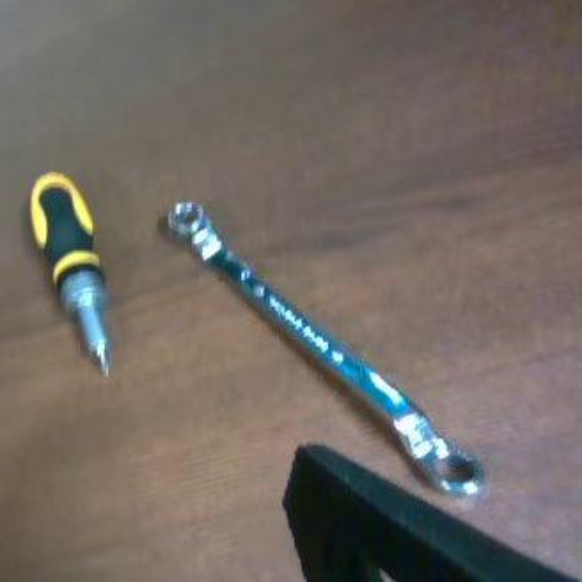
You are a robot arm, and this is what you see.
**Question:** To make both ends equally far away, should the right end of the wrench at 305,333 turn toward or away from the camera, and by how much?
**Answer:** Turn it 25 degrees away from the camera

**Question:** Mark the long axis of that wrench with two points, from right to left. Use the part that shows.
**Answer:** 482,488 and 168,212

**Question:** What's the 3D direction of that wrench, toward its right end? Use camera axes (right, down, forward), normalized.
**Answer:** x=0.66, y=0.60, z=-0.45

